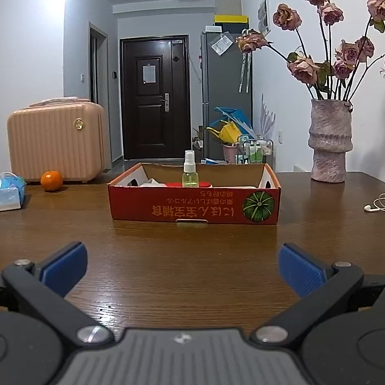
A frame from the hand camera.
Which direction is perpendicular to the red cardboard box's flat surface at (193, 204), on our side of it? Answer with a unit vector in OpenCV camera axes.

[-0.14, 0.32, -0.94]

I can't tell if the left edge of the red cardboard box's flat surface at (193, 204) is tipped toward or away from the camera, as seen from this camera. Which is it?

Away from the camera.

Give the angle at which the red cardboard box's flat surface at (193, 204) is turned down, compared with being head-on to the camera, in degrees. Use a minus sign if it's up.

21

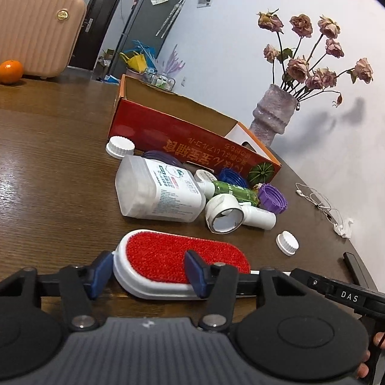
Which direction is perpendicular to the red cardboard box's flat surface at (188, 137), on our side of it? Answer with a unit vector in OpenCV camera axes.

[0.20, 0.65, -0.73]

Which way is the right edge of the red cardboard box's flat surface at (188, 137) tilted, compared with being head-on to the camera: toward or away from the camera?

Away from the camera.

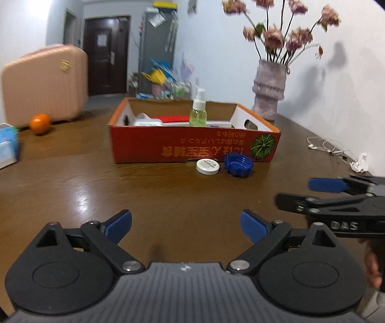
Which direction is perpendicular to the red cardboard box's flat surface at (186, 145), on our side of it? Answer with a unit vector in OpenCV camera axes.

[0.20, 0.55, -0.81]

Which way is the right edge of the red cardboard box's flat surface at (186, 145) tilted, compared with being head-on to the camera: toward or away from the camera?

Away from the camera.

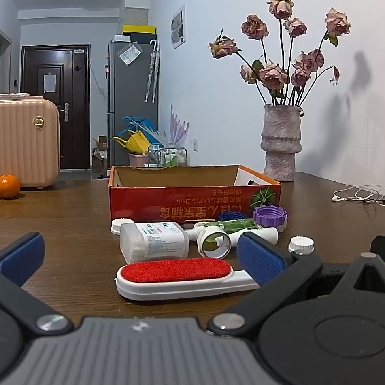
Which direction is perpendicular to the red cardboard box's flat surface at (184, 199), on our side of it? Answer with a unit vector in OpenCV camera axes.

[0.22, 0.29, -0.93]

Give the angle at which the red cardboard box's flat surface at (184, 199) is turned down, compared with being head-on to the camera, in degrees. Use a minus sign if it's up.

18

